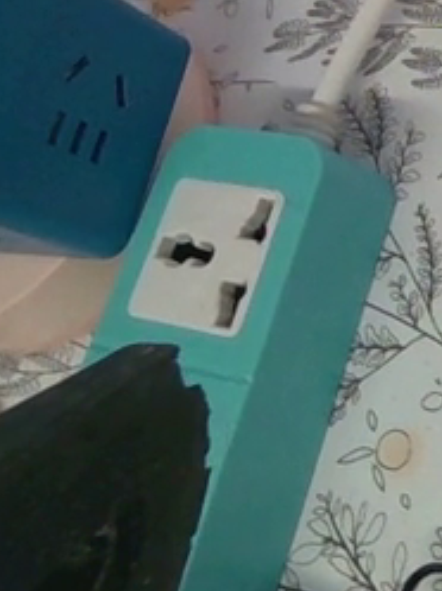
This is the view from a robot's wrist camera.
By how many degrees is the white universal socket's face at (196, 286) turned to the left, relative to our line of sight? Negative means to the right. 41
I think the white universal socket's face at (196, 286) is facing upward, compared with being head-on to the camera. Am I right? Yes.
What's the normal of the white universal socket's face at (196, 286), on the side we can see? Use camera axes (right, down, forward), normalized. (-0.62, -0.23, -0.75)
